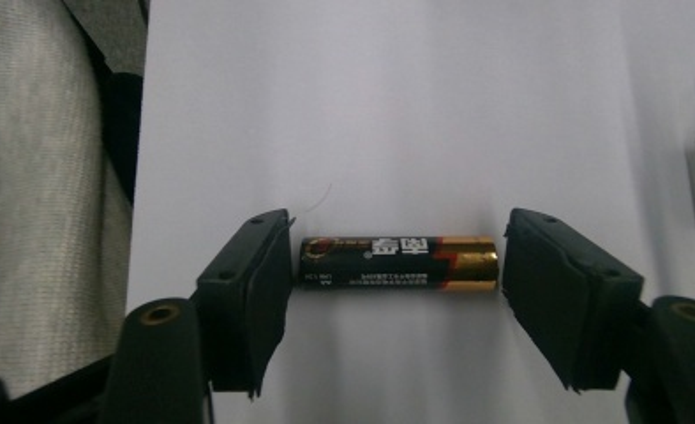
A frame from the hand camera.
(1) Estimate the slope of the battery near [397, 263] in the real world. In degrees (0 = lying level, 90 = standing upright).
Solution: 0 deg
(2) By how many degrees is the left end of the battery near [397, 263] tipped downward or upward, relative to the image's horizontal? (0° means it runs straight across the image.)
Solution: 1 deg up
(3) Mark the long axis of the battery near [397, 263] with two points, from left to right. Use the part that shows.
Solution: [299, 262] and [498, 264]
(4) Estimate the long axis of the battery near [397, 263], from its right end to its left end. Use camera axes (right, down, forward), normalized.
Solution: (-1.00, -0.01, 0.05)
